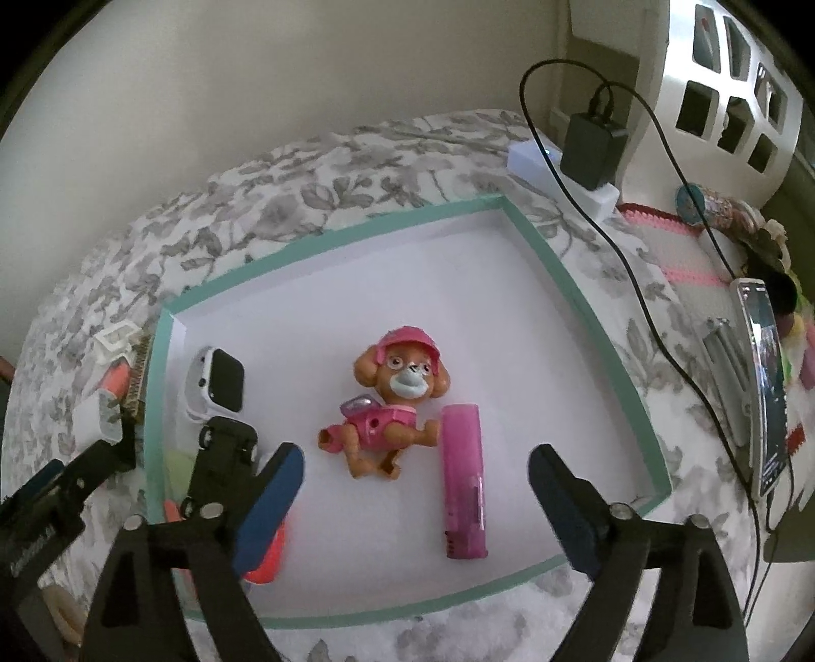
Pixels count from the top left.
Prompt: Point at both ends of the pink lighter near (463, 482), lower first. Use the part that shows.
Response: (467, 559) and (457, 404)

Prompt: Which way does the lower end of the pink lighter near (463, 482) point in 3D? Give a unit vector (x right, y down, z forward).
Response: (0.03, 0.85, -0.52)

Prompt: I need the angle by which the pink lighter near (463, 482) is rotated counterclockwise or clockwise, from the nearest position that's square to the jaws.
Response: counterclockwise by 3°

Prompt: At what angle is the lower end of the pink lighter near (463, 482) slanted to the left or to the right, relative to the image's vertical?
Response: to the right by 4°

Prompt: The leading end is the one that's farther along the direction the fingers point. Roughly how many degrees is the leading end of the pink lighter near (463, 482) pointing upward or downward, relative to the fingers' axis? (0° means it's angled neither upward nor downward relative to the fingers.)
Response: upward by 49°

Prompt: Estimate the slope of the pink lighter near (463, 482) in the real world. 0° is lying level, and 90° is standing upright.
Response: 0°

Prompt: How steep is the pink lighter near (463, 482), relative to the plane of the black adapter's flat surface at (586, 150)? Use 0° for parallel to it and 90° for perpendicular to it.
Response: 38°

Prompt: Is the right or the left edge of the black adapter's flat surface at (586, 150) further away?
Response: the left edge

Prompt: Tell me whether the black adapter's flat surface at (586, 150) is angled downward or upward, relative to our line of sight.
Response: downward

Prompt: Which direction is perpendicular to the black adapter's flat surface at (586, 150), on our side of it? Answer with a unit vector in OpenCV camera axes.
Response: (-0.77, 0.60, -0.24)

